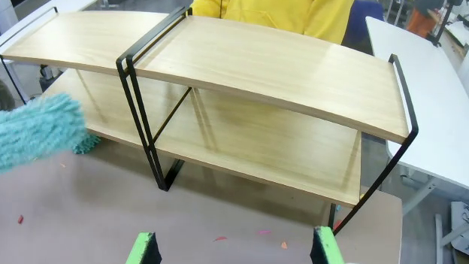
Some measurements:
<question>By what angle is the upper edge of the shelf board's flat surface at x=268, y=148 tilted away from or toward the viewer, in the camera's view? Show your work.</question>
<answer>Normal (right, down, forward): [0.04, -0.68, -0.73]
Result: 40° away from the viewer</answer>
